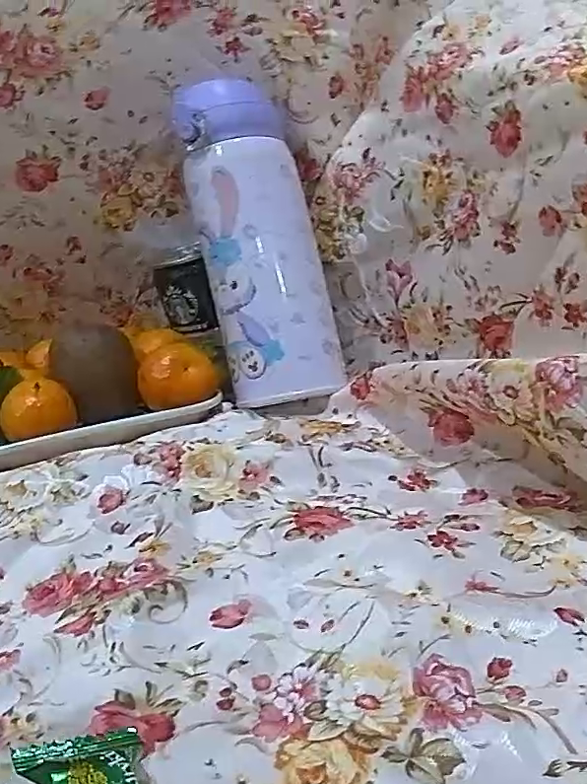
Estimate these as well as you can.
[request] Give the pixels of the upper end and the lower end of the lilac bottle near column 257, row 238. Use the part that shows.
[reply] column 219, row 77 and column 289, row 402
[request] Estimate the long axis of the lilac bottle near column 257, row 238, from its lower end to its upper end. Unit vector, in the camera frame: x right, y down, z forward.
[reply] x=-0.15, y=-0.99, z=0.00
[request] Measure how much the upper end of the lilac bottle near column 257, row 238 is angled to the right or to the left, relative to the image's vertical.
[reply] 12 degrees to the left
